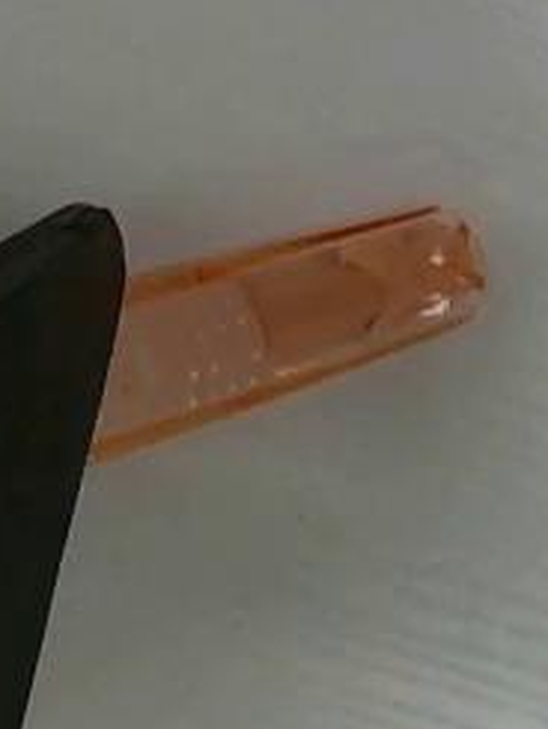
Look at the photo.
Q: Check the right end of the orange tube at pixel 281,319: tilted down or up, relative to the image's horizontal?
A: Up
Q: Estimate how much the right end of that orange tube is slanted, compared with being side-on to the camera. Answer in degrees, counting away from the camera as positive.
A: -5
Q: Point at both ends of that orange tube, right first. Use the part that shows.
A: 480,249 and 69,394
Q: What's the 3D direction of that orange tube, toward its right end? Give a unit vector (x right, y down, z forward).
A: [0.94, -0.32, -0.09]
